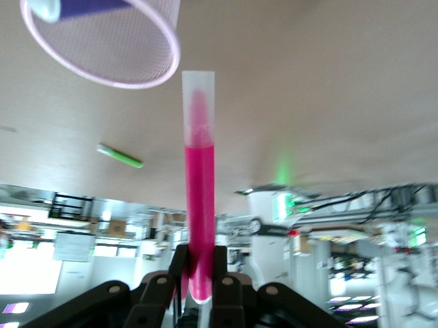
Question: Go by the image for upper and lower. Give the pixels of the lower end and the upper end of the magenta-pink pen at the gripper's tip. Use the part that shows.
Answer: (202, 303) and (197, 71)

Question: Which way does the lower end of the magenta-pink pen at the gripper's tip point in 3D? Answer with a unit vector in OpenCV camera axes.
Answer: x=0.00, y=0.95, z=0.30

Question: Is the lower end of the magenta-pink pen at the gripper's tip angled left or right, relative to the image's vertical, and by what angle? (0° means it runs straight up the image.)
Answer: 1 degree right

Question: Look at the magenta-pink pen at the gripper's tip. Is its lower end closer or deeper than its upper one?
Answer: Deeper

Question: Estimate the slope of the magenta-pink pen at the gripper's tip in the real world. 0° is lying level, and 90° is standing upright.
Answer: 53 degrees

